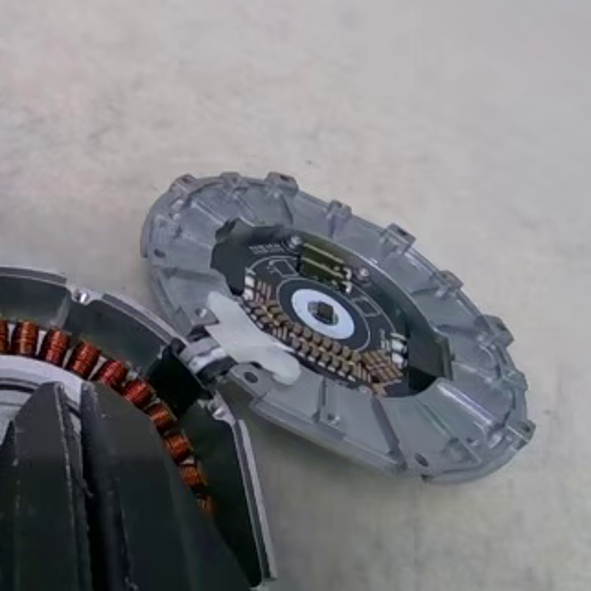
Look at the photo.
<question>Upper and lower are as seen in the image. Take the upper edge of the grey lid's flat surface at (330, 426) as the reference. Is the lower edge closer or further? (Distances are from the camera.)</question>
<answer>closer</answer>
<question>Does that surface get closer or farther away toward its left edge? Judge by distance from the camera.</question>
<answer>closer</answer>
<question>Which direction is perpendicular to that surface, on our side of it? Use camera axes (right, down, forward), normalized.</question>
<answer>x=0.49, y=-0.69, z=-0.54</answer>
